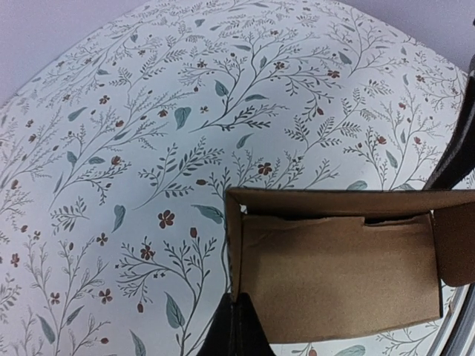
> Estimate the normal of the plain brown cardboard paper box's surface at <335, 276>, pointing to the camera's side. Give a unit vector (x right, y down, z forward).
[-0.03, -0.43, -0.90]
